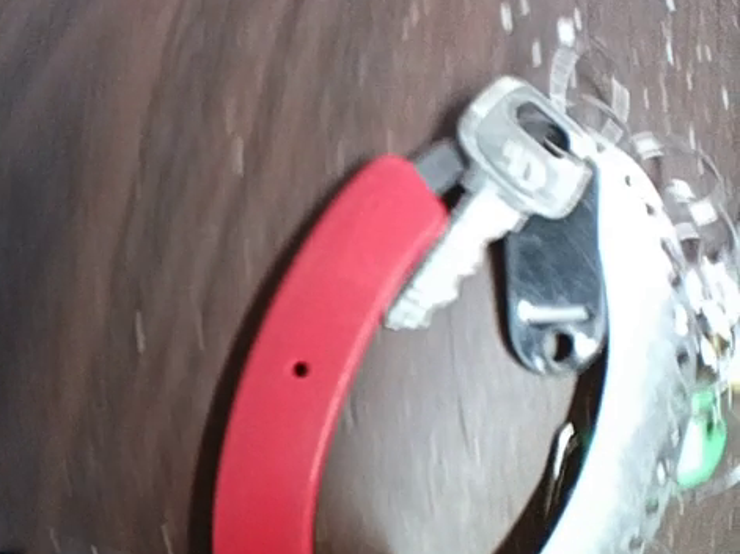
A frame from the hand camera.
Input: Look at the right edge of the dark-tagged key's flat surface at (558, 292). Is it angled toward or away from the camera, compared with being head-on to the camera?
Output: away
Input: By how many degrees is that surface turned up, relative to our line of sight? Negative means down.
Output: -4
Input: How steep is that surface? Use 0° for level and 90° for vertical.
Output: 5 degrees
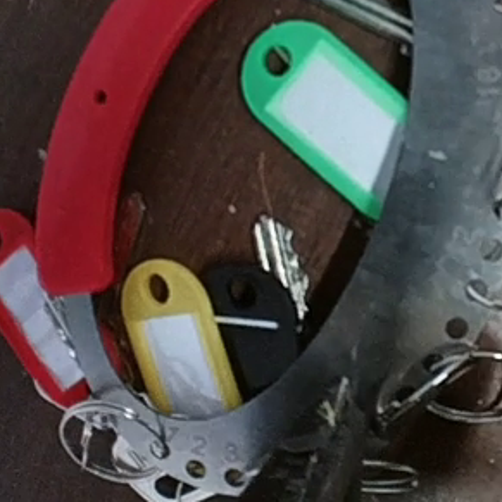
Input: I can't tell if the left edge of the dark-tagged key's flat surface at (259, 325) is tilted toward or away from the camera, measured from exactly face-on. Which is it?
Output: away
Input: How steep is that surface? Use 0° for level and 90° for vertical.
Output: 5 degrees
